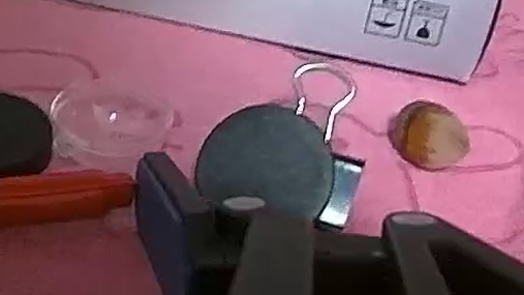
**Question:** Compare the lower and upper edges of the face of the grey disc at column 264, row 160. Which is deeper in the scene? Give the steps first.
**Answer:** Normal (right, down, forward): [0.02, -0.28, -0.96]
Result: the upper edge

